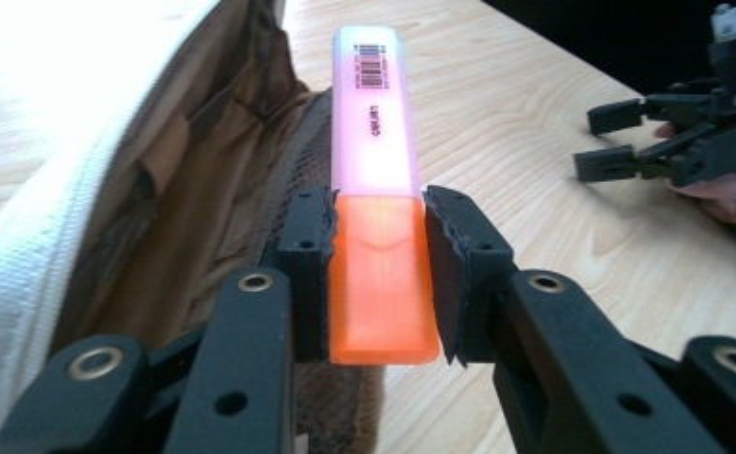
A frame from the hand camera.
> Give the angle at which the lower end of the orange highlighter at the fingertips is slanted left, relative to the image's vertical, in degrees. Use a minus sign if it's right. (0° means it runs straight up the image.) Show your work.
Ends: lower (390, 363); upper (362, 25)
Result: -5
